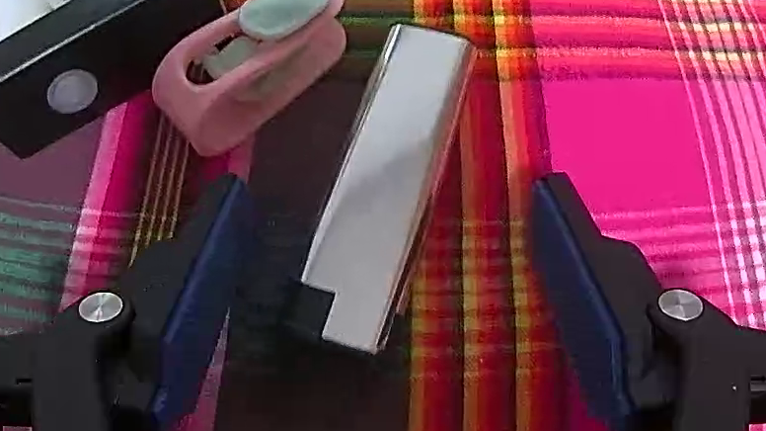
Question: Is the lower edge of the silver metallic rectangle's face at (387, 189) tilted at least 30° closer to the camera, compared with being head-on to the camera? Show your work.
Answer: Normal (right, down, forward): (-0.02, -0.32, -0.95)
Result: No.

